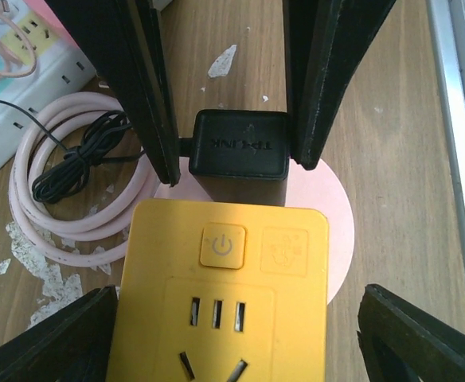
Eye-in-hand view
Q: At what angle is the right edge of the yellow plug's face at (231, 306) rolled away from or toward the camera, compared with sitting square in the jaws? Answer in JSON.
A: {"direction": "toward", "degrees": 4}
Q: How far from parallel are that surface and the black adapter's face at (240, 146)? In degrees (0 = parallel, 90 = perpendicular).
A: 1°.
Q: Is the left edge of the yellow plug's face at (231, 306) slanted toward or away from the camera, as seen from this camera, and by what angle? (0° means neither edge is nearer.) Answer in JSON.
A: {"direction": "away", "degrees": 6}
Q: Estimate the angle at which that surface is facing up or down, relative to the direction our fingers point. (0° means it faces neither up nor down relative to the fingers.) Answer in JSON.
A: {"direction": "up", "degrees": 40}
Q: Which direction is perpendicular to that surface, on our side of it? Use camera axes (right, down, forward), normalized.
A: [-0.10, -0.26, -0.96]
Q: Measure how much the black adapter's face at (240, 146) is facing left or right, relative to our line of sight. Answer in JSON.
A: {"direction": "left", "degrees": 5}
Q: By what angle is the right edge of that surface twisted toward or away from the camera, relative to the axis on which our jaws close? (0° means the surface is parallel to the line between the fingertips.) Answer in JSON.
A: {"direction": "toward", "degrees": 5}
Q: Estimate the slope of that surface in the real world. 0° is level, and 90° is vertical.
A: 1°.
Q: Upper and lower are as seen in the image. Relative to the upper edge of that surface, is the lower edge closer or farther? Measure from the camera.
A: Closer.
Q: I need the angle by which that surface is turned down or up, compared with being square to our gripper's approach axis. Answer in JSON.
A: {"direction": "up", "degrees": 40}
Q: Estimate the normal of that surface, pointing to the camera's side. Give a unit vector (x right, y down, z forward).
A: [-0.11, -0.25, -0.96]
